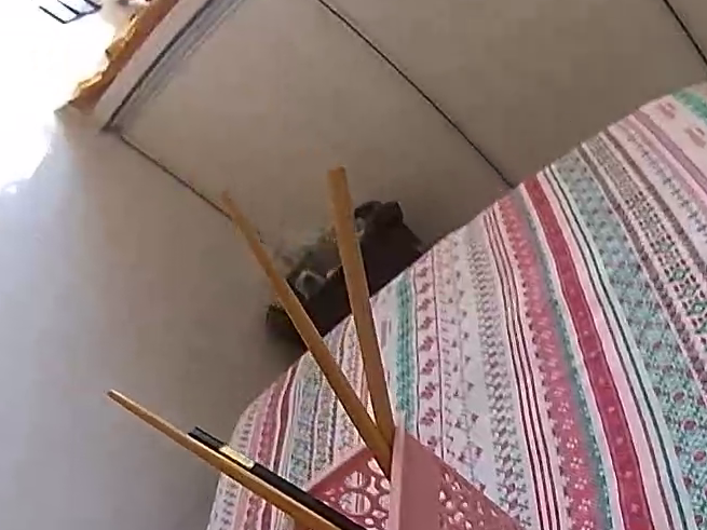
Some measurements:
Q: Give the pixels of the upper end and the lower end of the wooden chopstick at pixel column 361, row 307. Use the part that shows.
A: column 334, row 167 and column 390, row 448
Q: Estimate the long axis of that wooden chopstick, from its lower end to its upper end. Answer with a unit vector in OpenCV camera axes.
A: (-0.20, -0.98, -0.08)
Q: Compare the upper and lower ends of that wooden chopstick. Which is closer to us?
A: The upper end
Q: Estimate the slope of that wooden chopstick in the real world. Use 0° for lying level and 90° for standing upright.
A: 53 deg
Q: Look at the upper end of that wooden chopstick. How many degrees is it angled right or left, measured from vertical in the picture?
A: Left by 11 deg
